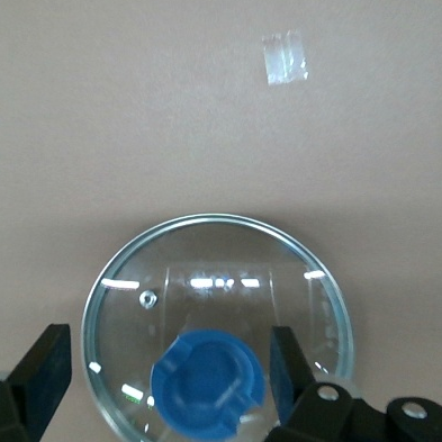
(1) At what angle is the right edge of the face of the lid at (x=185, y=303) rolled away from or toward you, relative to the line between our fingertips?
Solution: 5 deg toward.
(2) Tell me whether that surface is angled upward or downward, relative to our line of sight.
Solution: Down.
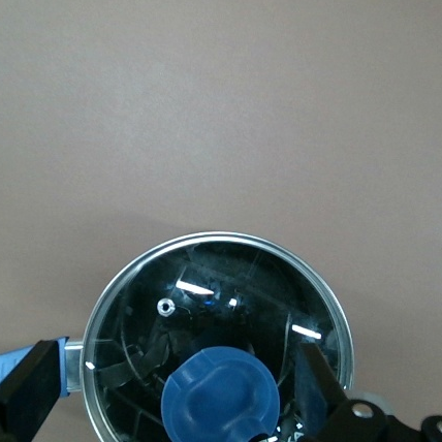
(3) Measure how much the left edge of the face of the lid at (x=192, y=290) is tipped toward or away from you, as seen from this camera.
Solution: 6 deg toward.
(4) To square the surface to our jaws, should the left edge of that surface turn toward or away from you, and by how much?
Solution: Turn it 8 deg away from me.
